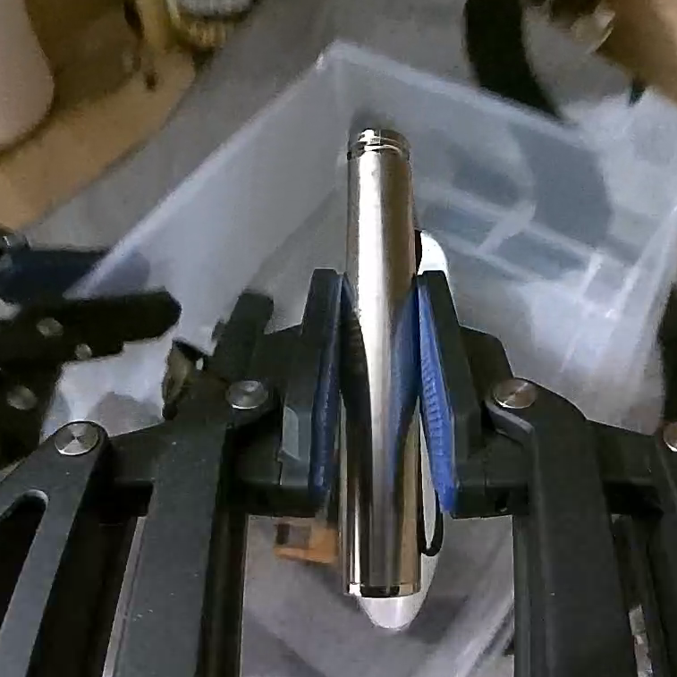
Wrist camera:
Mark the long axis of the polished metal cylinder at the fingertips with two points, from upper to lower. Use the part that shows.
column 382, row 130 and column 381, row 597
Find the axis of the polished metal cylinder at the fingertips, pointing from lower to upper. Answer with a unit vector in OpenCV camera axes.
(0.03, -0.98, 0.18)
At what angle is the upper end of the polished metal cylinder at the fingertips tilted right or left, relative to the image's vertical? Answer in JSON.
{"direction": "none", "degrees": 0}
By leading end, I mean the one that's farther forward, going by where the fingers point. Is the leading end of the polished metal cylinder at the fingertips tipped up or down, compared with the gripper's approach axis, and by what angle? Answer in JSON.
{"direction": "up", "degrees": 45}
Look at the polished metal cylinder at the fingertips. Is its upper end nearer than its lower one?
no
